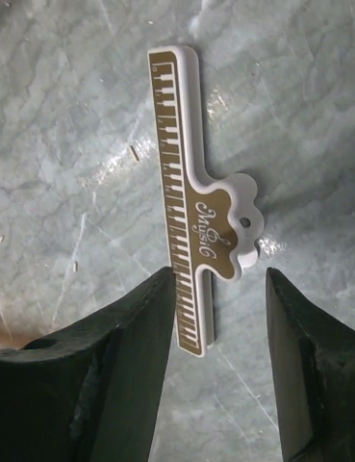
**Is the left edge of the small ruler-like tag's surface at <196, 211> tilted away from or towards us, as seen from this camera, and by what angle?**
away from us by 45 degrees

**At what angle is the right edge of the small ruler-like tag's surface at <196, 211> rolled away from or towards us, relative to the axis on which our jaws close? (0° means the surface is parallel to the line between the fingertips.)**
towards us by 37 degrees

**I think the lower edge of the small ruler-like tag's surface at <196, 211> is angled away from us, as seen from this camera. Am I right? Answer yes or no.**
yes

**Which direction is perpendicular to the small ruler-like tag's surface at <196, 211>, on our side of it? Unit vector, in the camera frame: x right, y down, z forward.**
x=-0.72, y=0.31, z=-0.63

